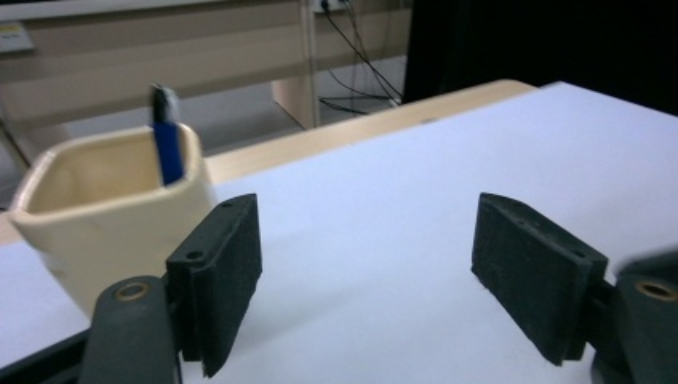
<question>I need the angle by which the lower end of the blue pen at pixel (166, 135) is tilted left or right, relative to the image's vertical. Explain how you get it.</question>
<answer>Ends: lower (173, 184); upper (160, 84)
Result: 8° right.</answer>
